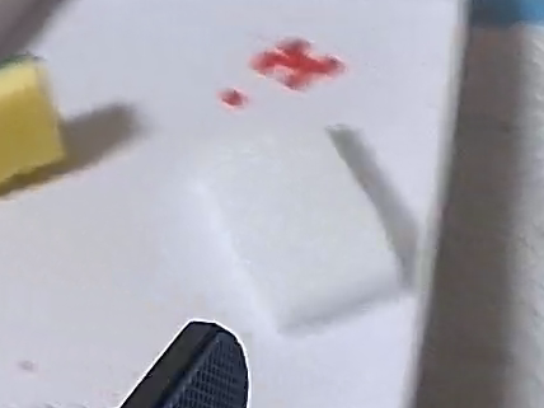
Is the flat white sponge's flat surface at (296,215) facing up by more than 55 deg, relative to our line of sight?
Nope
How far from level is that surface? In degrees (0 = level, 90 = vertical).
2 deg
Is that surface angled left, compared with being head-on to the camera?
Yep
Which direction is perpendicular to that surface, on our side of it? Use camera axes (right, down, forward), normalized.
[-0.16, -0.66, -0.74]
